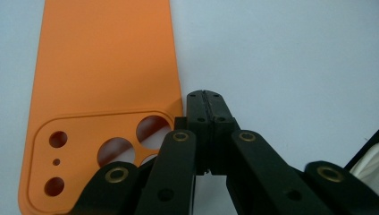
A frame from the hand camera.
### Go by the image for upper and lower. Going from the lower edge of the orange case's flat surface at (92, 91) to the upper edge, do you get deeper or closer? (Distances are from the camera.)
Deeper.

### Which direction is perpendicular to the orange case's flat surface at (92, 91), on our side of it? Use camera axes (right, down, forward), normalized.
(0.14, -0.31, -0.94)

